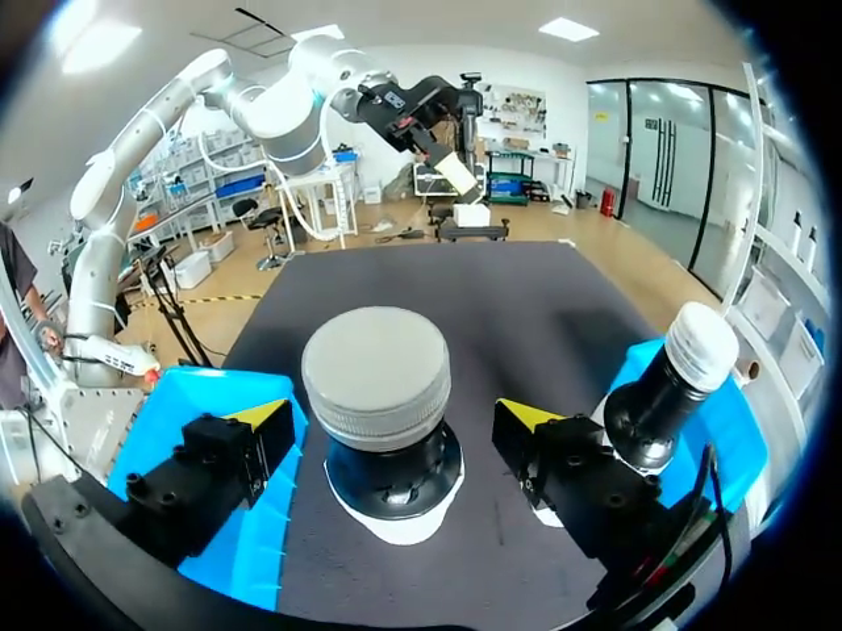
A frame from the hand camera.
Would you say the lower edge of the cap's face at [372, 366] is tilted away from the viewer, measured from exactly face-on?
no
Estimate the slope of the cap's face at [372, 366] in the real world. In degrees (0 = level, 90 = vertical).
7°
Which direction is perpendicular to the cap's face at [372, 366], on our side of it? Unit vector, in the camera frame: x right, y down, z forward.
[0.00, -0.71, -0.70]
